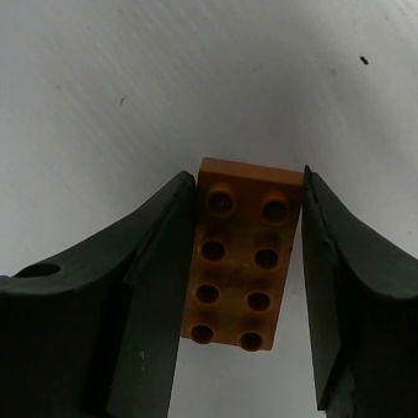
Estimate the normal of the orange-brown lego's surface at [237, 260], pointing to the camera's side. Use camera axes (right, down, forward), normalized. [-0.12, 0.47, -0.88]
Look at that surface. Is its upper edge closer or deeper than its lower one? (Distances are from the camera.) closer
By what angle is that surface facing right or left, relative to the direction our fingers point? left by 1 deg
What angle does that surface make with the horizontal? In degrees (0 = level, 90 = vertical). 5 deg
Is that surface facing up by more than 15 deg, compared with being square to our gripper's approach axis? yes
